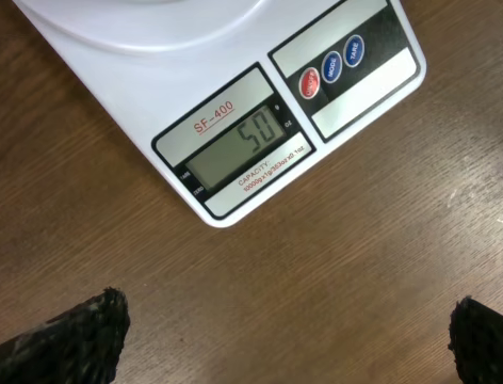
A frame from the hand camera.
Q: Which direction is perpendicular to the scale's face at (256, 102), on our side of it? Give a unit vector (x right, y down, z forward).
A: (0.10, 0.29, -0.95)
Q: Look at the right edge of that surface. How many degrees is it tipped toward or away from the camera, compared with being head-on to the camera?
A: 7 degrees away
